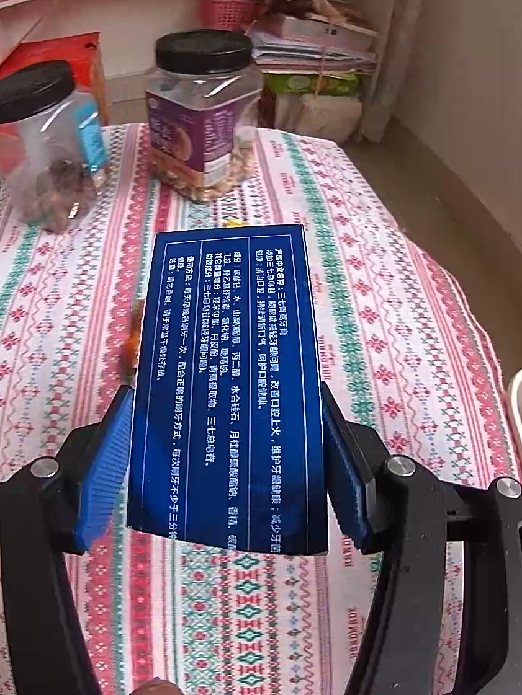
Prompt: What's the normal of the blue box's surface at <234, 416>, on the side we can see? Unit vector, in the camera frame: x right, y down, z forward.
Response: x=-0.16, y=-0.40, z=-0.90

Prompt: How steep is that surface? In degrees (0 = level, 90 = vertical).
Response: 16 deg.

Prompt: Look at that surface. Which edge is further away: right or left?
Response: Left.

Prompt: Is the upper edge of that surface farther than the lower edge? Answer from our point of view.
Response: Yes.

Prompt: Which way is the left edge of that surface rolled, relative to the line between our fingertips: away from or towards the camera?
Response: Away.

